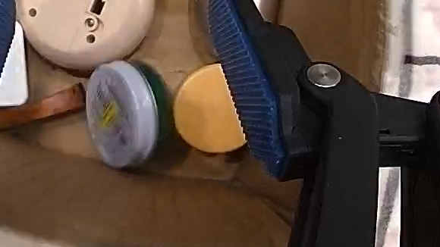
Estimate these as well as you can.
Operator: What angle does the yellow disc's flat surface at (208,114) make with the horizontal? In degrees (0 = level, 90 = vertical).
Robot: 3 deg
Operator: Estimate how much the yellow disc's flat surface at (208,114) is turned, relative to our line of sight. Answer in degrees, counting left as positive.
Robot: -7
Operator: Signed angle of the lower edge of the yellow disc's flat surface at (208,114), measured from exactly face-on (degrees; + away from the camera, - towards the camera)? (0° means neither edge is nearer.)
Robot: 2
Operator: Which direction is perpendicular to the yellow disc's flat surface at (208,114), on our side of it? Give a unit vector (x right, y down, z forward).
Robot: (0.15, 0.05, -0.99)
